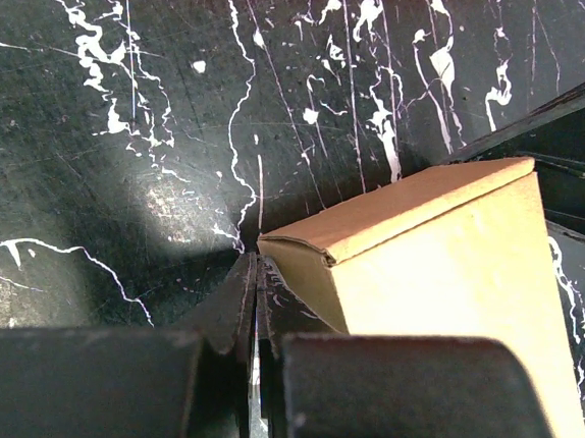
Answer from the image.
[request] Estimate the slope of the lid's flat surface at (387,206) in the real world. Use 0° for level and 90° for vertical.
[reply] 88 degrees
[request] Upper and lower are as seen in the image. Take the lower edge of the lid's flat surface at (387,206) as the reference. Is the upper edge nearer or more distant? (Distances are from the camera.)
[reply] more distant
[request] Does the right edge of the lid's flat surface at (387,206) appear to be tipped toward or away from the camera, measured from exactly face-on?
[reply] toward
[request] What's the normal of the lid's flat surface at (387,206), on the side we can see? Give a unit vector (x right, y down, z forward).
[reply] x=-0.29, y=-0.94, z=-0.18
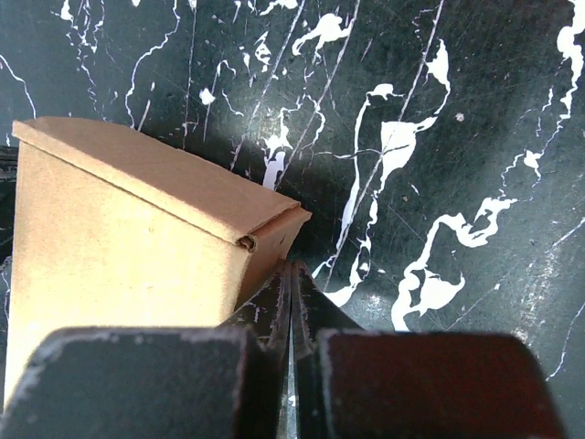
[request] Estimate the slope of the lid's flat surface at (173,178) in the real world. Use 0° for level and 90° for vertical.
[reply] 89 degrees
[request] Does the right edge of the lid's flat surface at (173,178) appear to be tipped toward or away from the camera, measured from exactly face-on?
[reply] away
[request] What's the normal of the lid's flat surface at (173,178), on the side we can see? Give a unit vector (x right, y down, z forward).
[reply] x=0.34, y=-0.88, z=-0.35
